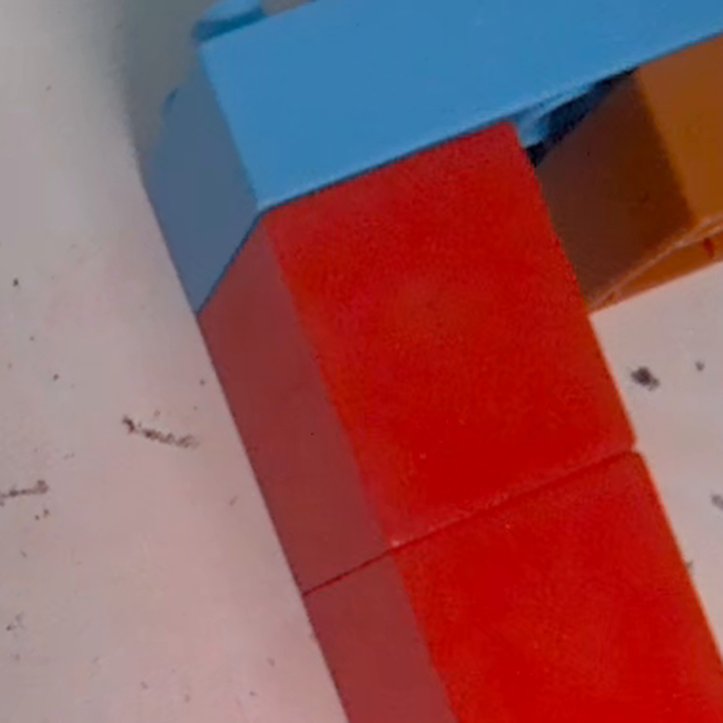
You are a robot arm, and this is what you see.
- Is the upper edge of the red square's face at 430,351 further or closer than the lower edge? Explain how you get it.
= Normal (right, down, forward): x=0.29, y=-0.27, z=-0.92
Result: Further.
